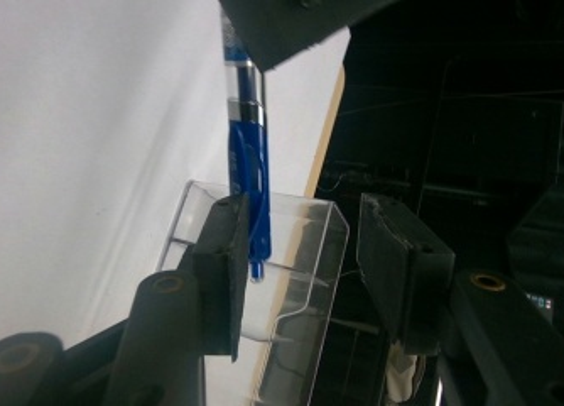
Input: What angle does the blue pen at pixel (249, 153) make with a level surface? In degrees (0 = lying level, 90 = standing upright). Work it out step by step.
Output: Ends: lower (264, 280); upper (233, 13)
Axis, upper to lower (right, down, forward): [0.07, 0.89, 0.44]
Up: [0.90, 0.14, -0.40]
Result: 1°
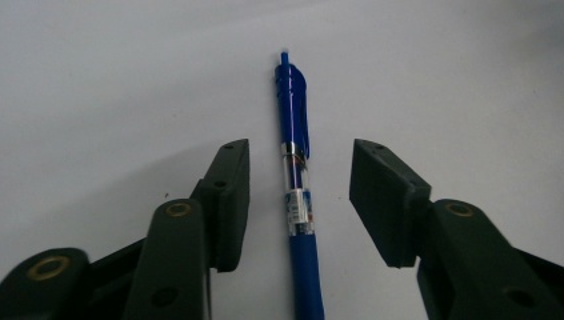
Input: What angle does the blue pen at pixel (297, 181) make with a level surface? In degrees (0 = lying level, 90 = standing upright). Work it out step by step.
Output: Ends: upper (288, 52); lower (307, 319)
Axis, lower to upper (right, down, forward): [-0.06, -0.97, 0.22]
Up: [0.30, -0.26, -0.92]
Result: 2°
